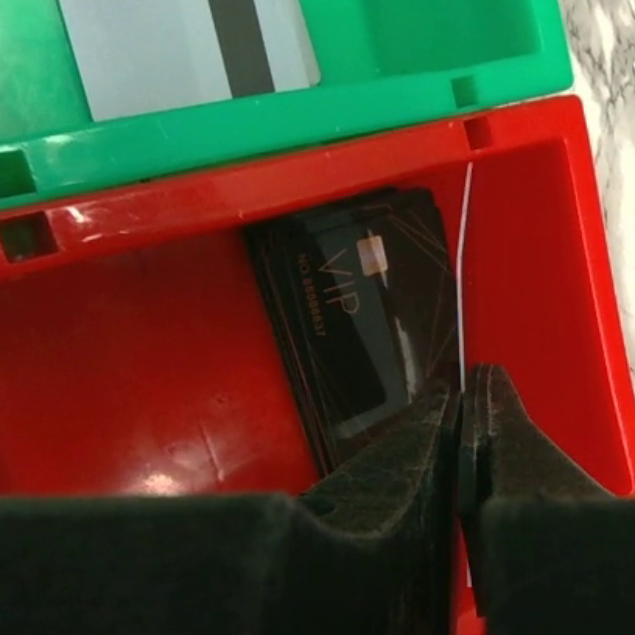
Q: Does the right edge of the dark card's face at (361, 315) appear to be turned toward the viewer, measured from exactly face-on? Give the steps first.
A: Normal (right, down, forward): (0.32, 0.08, -0.94)
Result: Nope.
